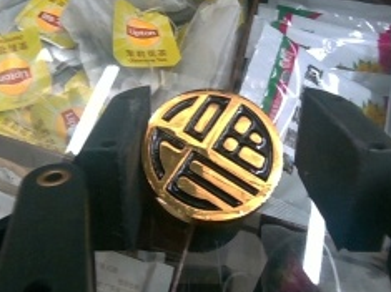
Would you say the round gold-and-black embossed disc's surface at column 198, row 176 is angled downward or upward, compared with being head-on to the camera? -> up
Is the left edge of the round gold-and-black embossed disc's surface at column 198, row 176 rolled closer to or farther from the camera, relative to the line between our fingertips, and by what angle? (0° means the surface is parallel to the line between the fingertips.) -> farther by 2°
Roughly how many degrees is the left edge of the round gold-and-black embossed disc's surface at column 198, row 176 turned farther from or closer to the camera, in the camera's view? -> farther by 1°
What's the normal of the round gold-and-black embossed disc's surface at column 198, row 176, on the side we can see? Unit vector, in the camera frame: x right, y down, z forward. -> x=-0.03, y=-0.38, z=-0.92
